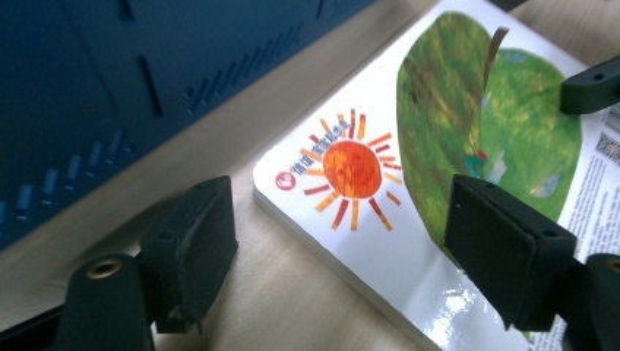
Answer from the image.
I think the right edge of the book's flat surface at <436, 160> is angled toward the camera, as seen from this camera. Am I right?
nope
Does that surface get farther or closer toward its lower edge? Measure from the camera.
closer
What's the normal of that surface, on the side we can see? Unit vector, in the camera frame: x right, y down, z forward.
(0.19, -0.41, -0.89)
